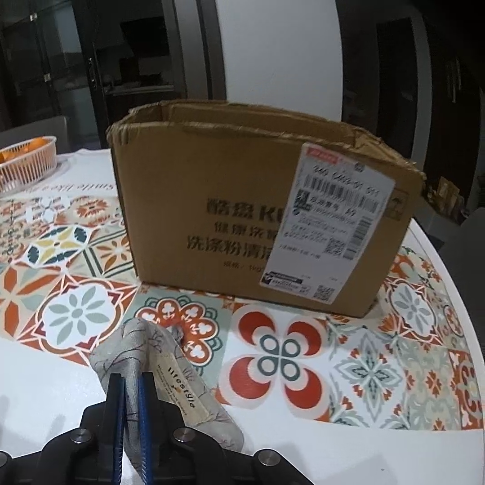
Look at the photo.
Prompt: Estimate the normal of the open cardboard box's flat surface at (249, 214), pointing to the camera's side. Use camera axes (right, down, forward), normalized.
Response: [-0.04, 0.57, -0.82]

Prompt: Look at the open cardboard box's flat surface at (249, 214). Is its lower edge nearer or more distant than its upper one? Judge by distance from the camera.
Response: more distant

